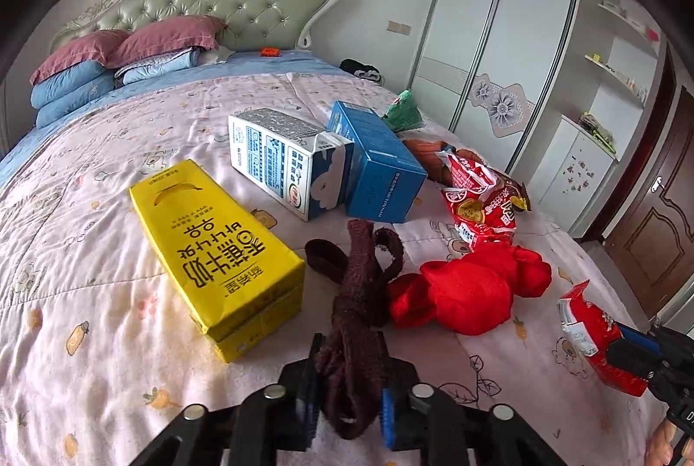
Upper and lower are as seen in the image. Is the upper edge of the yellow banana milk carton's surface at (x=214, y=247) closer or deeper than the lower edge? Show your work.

Normal (right, down, forward): [0.19, -0.73, -0.66]
Result: Deeper.

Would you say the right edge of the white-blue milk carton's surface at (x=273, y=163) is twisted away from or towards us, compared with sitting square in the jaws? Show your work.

Normal (right, down, forward): [-0.68, 0.39, -0.62]
Line between the fingertips: [1.00, 0.01, 0.01]
Result: Towards.

